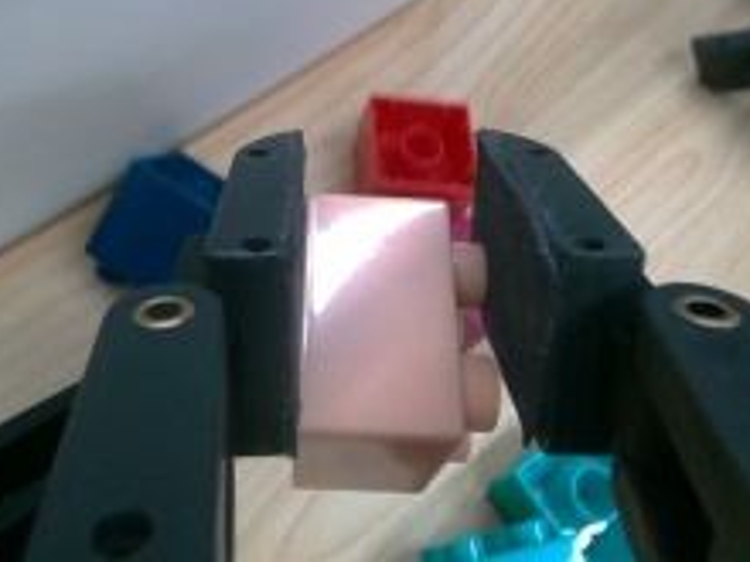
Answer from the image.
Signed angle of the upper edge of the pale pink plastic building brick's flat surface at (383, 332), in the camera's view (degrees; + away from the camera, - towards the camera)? 24
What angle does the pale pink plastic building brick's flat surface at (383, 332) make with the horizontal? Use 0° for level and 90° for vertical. 10 degrees
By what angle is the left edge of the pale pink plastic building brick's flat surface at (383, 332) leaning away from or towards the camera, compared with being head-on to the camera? towards by 7 degrees
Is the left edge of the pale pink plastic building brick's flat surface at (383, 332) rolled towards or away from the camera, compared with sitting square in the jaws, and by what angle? towards by 2 degrees
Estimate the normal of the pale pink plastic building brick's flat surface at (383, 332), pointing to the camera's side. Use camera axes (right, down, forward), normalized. x=0.11, y=-0.47, z=-0.88
